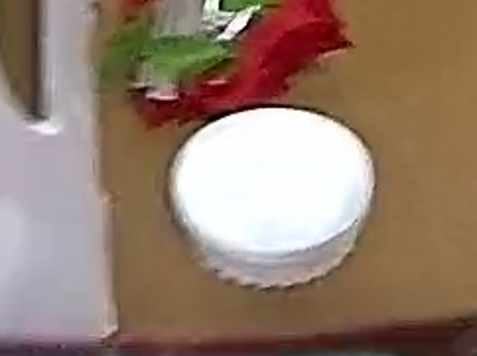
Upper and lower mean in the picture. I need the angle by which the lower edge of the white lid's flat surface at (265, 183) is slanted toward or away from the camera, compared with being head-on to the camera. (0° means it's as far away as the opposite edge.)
toward the camera by 34 degrees
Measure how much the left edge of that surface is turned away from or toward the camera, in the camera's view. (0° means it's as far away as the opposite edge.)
0 degrees
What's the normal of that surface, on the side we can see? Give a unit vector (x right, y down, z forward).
(-0.01, -0.56, -0.83)
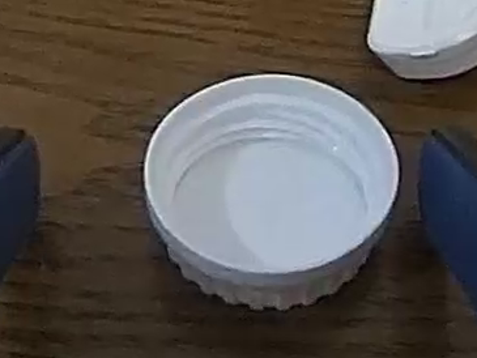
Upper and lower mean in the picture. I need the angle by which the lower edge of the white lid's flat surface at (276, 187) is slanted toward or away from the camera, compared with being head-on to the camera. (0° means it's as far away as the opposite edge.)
toward the camera by 35 degrees
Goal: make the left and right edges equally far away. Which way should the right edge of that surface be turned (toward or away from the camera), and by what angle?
turn it toward the camera by 3 degrees
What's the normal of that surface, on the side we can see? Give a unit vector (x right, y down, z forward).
(0.02, -0.58, -0.81)
